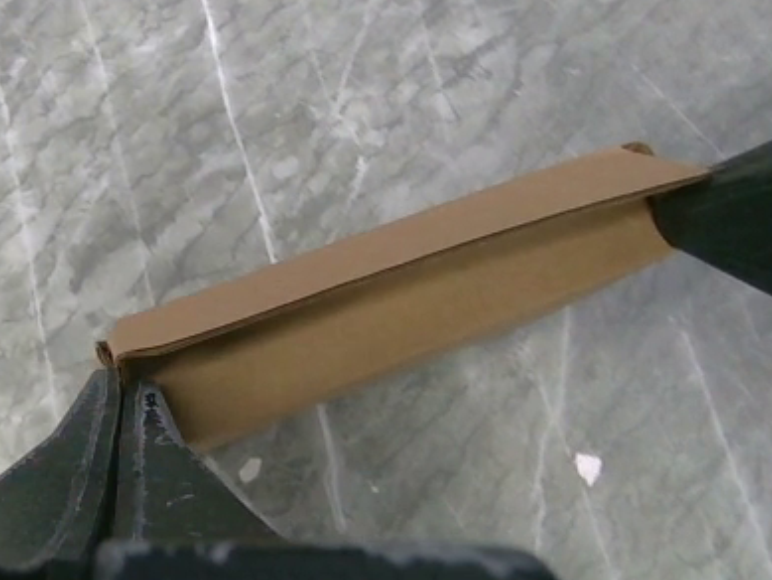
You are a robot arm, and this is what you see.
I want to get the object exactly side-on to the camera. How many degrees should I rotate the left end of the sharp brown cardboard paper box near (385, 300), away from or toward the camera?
Turn it 28° away from the camera

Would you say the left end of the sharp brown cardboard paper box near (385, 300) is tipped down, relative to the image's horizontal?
Yep

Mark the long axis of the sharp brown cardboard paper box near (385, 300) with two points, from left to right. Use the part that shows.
(117, 405) and (706, 174)

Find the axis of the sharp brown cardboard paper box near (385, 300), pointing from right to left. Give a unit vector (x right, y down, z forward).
(-0.84, 0.34, -0.42)

